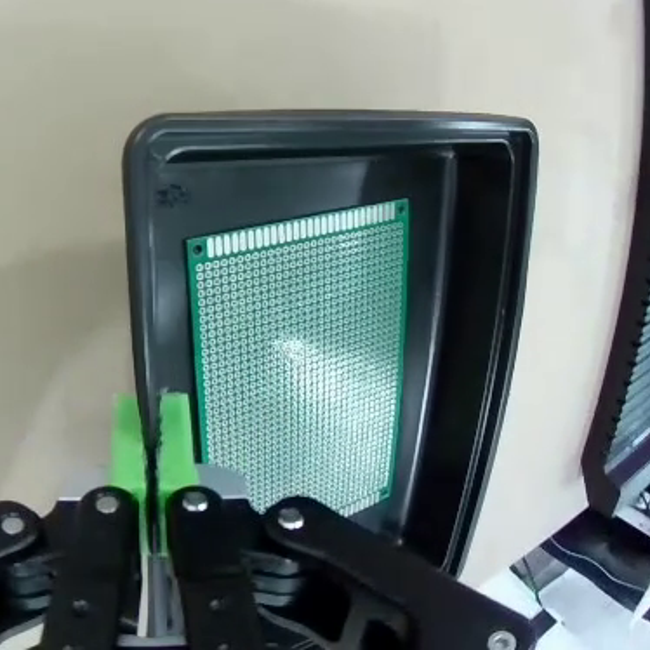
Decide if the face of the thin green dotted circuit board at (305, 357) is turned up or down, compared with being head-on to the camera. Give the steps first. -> Normal (right, down, forward): [0.56, 0.32, -0.77]
Result: down
